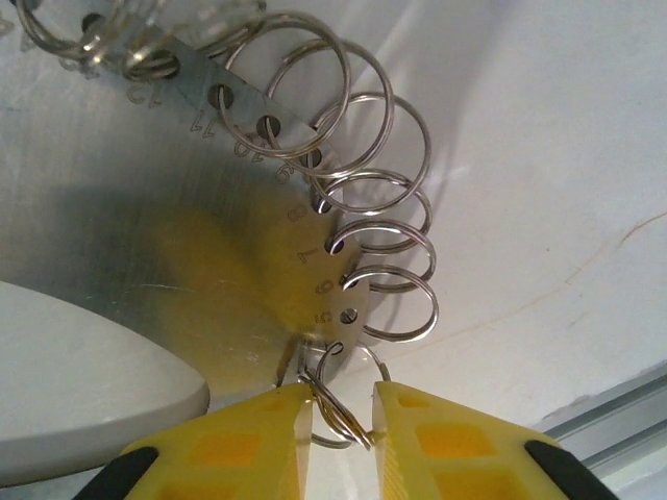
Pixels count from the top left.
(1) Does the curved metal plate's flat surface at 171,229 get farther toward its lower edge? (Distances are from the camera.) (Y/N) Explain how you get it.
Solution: Normal (right, down, forward): (0.28, 0.40, -0.88)
Result: Y
